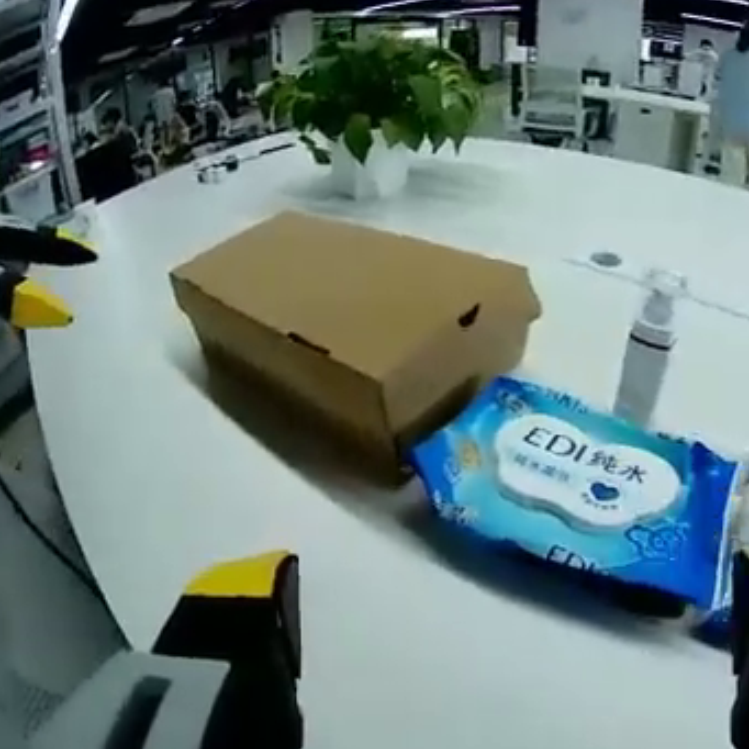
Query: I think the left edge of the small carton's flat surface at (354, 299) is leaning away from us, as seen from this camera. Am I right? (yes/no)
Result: yes
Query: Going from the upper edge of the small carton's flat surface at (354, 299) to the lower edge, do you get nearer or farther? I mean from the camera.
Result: nearer
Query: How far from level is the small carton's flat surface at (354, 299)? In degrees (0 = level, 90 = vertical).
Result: 1°
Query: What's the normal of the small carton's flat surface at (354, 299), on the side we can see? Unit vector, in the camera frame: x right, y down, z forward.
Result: (-0.18, -0.76, -0.63)
